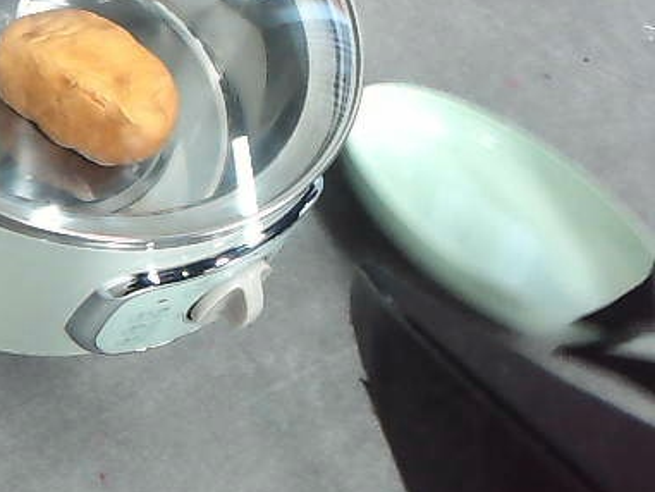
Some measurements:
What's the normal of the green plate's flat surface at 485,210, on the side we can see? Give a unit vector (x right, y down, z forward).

[0.45, -0.43, -0.78]

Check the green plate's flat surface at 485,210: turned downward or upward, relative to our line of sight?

up

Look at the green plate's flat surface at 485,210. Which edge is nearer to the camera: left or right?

left

